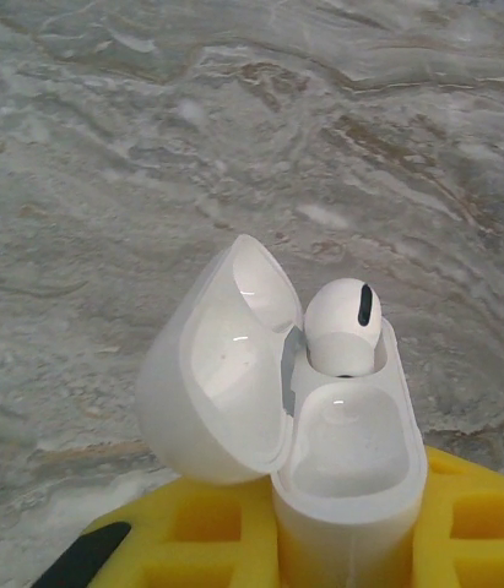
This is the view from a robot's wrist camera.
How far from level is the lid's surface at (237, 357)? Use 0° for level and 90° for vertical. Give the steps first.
Normal (right, down, forward): x=0.69, y=-0.46, z=-0.56
Up: x=0.15, y=-0.45, z=-0.88
Result: 37°
